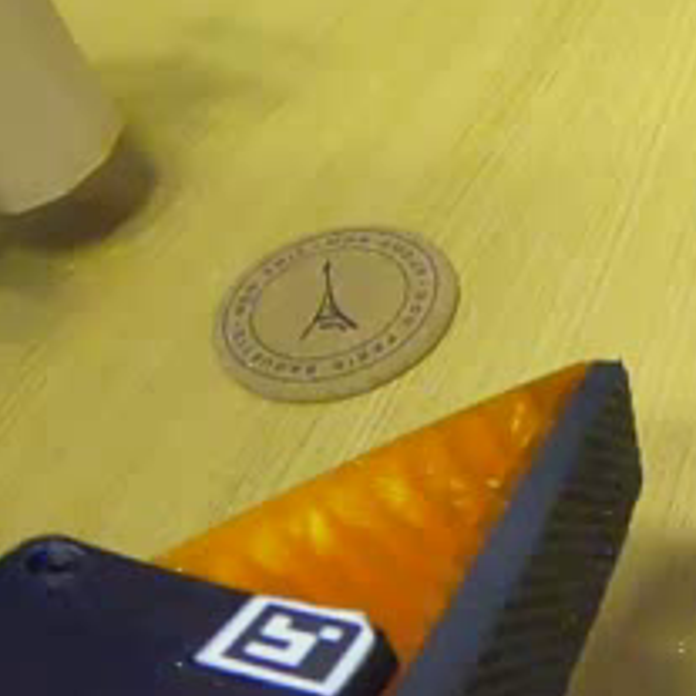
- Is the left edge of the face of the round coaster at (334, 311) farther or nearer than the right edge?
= farther
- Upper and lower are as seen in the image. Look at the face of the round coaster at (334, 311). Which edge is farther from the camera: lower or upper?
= upper
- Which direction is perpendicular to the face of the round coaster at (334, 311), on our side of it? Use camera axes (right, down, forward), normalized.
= x=-0.36, y=-0.63, z=-0.69
